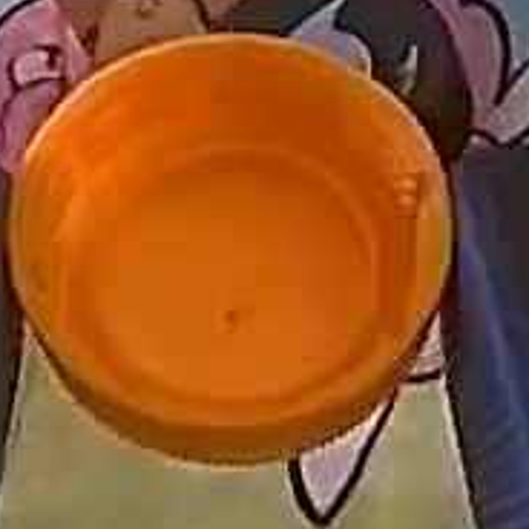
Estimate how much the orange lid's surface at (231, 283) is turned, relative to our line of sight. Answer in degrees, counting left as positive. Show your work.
Normal (right, down, forward): [-0.08, -0.38, -0.92]
Result: 6
